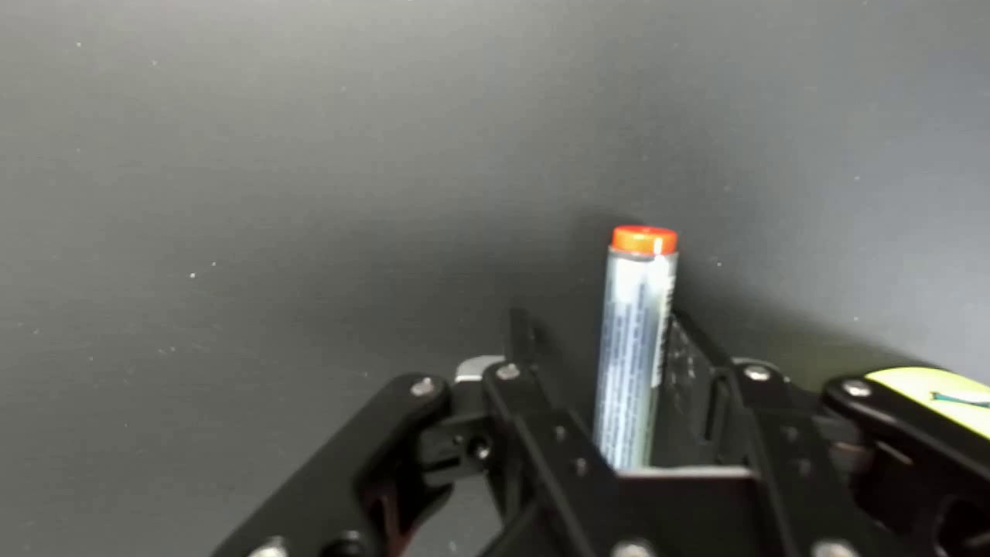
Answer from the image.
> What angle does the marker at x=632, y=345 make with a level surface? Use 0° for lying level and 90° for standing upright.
2 degrees.
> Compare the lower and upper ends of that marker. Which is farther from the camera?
Lower.
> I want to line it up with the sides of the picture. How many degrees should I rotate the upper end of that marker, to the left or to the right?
Turn it 7 degrees left.
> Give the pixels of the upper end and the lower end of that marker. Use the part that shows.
x=647, y=226 and x=616, y=469
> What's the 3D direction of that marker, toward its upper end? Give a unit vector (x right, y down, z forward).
x=0.05, y=-0.96, z=-0.26
